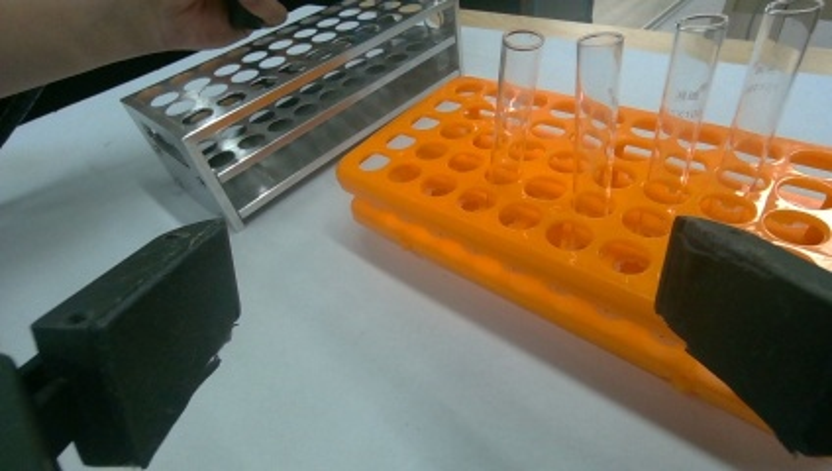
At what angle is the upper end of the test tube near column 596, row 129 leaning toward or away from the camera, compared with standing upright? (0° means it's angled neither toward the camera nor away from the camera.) 1 degree toward
